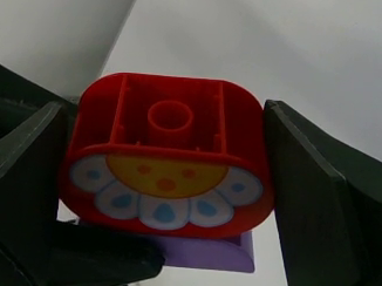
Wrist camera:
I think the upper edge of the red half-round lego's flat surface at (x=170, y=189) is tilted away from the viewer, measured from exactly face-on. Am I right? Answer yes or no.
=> No
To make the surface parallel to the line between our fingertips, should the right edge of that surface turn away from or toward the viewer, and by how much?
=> Turn it 4 degrees away from the viewer
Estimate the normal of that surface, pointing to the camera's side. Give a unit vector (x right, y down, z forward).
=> x=-0.04, y=0.68, z=-0.73
